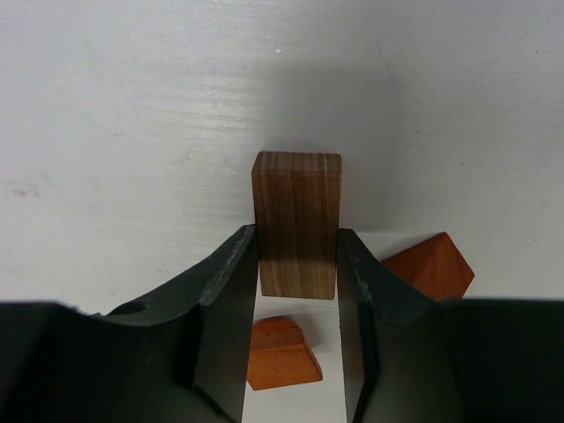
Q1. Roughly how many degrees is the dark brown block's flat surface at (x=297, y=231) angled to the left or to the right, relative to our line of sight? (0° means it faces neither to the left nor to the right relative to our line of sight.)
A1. To the left by 7 deg.

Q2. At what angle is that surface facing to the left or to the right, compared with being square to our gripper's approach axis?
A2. To the left by 3 deg.

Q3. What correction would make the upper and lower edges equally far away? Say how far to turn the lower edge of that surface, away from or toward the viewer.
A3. Turn it toward the viewer by 37 deg.

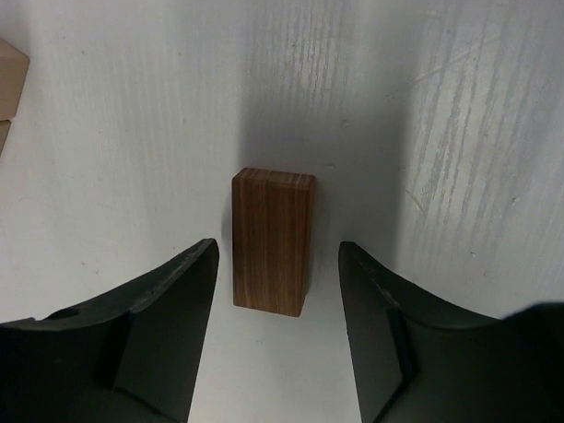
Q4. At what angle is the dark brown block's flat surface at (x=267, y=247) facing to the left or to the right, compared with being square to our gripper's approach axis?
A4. To the left by 10 deg.

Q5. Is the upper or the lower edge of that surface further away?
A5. The lower edge.

